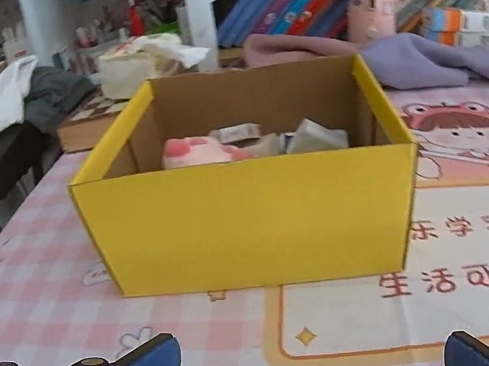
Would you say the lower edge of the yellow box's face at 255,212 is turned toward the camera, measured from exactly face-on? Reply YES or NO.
NO
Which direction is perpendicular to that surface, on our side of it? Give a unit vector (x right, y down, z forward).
x=-0.05, y=0.56, z=-0.83
